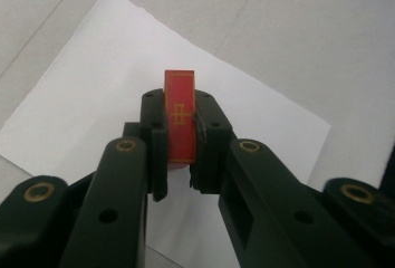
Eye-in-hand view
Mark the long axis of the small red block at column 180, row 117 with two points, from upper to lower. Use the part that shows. column 177, row 69 and column 183, row 164
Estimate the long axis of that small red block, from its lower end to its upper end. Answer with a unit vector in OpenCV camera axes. x=-0.07, y=-0.99, z=0.12
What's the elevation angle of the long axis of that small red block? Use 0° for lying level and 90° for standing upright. 4°
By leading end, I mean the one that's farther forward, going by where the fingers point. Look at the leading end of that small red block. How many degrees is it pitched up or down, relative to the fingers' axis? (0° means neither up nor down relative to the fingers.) 65° up
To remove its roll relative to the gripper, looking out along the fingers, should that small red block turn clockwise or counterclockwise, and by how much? Turn it 3° clockwise
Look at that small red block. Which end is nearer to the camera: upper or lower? Lower
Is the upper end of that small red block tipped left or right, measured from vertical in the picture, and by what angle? 4° left
